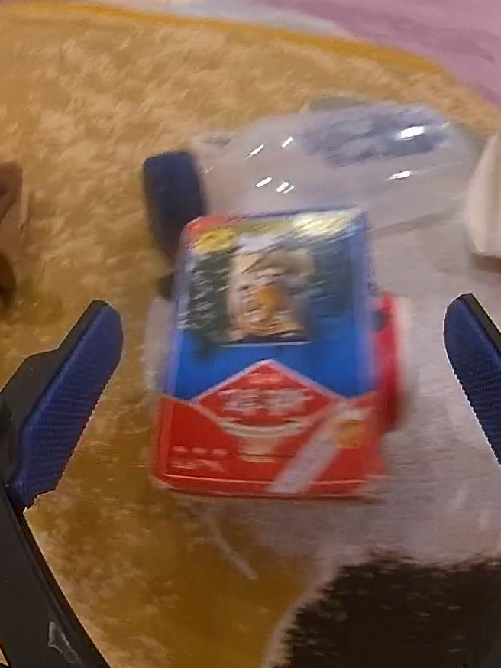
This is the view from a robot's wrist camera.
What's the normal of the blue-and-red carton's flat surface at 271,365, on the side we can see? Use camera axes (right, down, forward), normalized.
(-0.21, -0.40, -0.89)
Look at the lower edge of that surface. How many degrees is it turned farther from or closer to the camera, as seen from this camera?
Closer by 20 degrees.
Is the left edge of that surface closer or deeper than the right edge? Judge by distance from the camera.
Deeper.
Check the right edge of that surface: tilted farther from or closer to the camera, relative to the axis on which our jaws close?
Closer.
